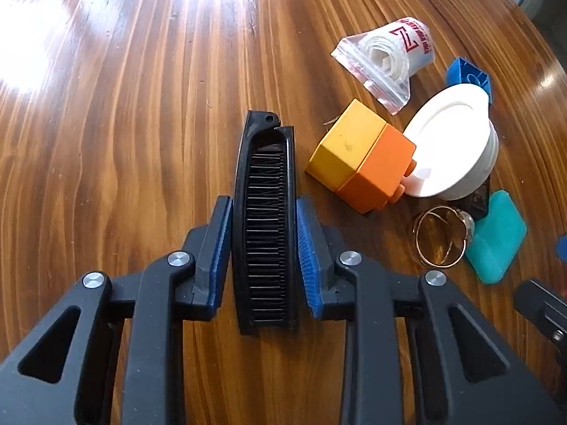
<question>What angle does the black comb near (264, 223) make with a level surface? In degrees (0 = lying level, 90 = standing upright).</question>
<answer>1 degree</answer>
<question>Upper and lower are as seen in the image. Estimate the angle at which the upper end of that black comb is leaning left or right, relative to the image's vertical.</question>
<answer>1 degree right</answer>
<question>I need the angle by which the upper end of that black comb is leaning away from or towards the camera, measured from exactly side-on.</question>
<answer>11 degrees away from the camera</answer>
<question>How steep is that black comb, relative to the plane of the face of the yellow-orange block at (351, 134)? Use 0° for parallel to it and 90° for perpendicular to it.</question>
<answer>0 degrees</answer>
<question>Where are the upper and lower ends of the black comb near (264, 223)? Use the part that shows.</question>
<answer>(265, 111) and (262, 334)</answer>
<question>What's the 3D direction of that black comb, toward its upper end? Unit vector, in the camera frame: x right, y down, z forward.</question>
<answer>x=-0.01, y=-0.98, z=0.20</answer>
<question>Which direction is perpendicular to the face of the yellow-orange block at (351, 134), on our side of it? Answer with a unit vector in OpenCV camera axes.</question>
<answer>x=0.13, y=-0.20, z=-0.97</answer>
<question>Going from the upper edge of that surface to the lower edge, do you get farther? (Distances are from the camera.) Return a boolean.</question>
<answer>false</answer>
